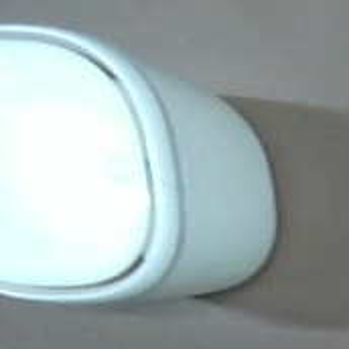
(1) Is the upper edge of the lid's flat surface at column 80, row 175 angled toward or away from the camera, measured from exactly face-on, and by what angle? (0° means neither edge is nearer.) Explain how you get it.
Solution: Normal (right, down, forward): (-0.51, -0.05, -0.86)
Result: Away from the camera by 2 degrees.
